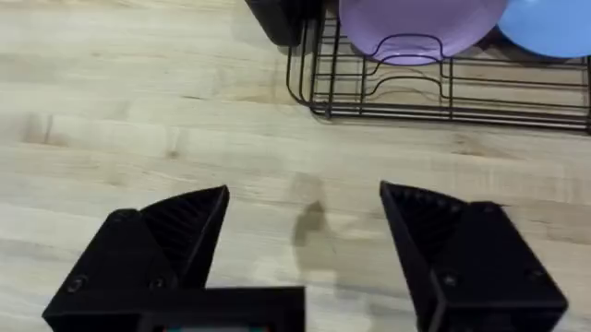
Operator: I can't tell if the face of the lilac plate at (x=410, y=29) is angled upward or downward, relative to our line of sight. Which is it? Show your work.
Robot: Normal (right, down, forward): [-0.14, 0.75, -0.64]
Result: down
